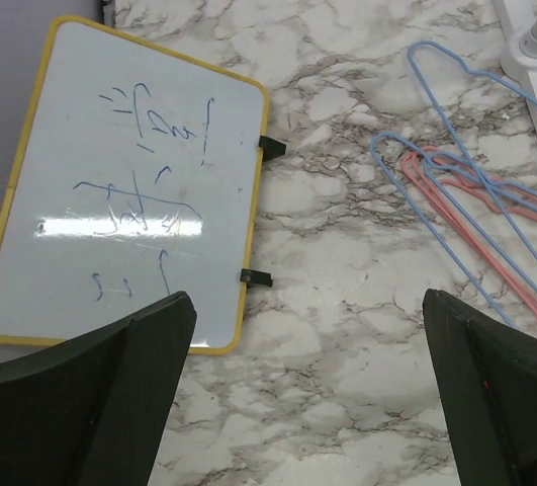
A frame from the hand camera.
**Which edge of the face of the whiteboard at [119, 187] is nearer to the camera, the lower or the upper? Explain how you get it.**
Normal (right, down, forward): (0.34, -0.16, -0.93)
Result: Lower.

